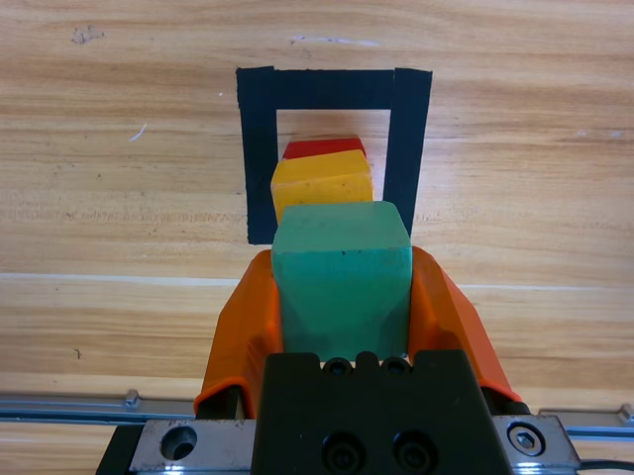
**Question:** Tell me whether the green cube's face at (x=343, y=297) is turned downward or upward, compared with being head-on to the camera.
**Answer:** Down

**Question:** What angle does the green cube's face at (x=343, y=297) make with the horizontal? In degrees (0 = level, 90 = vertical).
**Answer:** 5°

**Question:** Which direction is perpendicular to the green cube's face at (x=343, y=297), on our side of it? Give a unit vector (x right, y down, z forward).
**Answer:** [-0.02, 0.35, -0.94]

